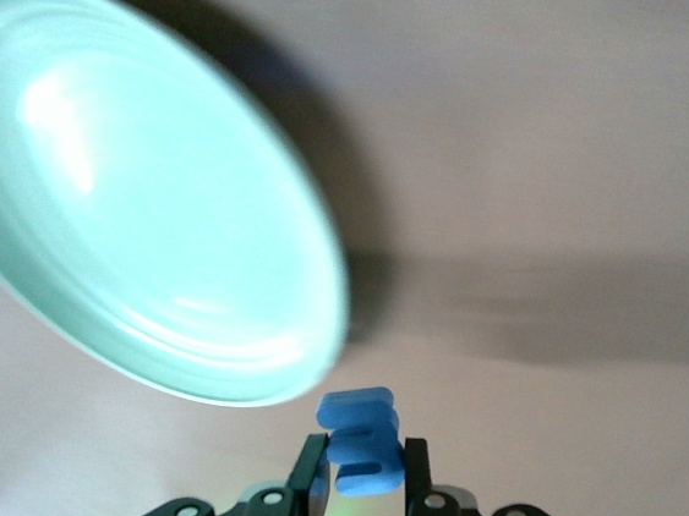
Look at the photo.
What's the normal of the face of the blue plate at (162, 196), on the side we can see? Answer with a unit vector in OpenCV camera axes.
[-0.36, 0.55, -0.76]
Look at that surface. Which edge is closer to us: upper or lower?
the upper edge
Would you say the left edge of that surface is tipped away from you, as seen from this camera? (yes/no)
yes
